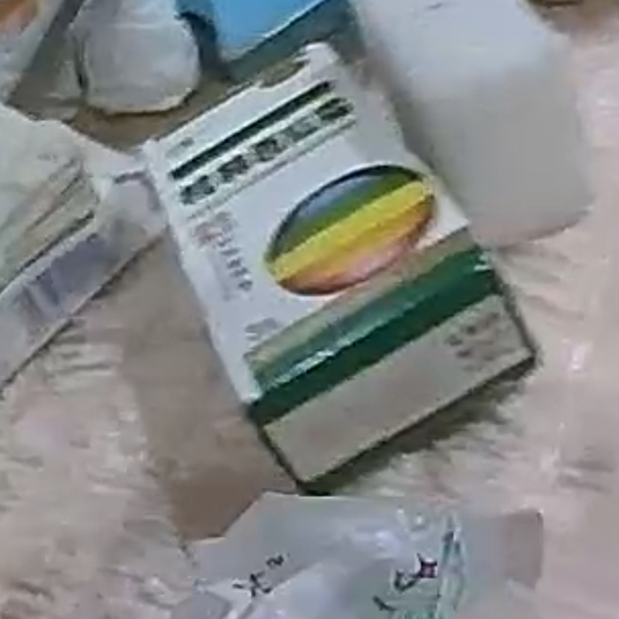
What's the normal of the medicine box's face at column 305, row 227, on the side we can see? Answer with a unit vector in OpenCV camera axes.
x=-0.43, y=-0.67, z=-0.60

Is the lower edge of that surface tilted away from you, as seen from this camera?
no

